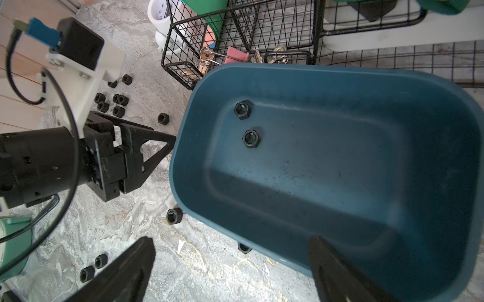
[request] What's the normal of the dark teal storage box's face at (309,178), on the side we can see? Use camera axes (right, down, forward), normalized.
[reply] [-0.30, -0.20, -0.93]
